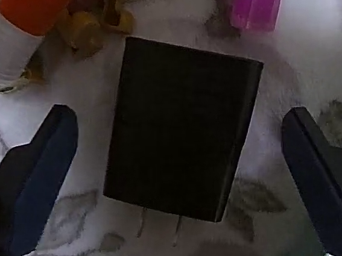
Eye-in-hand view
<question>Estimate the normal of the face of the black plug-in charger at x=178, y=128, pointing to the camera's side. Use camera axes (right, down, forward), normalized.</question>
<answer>[-0.13, 0.18, -0.97]</answer>
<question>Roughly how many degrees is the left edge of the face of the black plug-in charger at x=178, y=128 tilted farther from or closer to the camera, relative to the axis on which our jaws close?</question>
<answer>7 degrees farther from the camera</answer>
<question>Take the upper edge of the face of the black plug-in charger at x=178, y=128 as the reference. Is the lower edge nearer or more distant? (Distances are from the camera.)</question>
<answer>More distant</answer>
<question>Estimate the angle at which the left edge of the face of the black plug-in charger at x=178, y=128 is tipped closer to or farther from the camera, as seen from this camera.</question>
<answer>6 degrees farther from the camera</answer>
